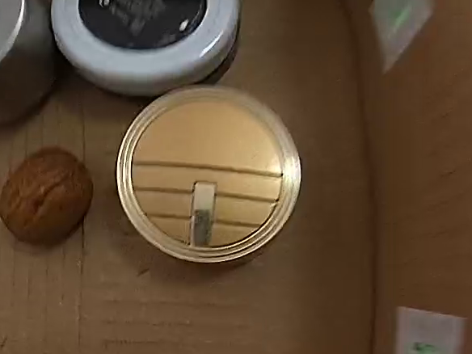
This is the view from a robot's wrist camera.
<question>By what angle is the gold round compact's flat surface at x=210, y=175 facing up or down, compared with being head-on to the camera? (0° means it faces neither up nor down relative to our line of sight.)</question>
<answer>up by 11°</answer>
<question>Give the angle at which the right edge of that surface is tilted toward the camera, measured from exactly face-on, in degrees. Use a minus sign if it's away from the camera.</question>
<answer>3</answer>
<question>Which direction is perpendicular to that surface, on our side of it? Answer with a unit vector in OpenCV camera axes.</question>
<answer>(-0.01, -0.19, -0.98)</answer>
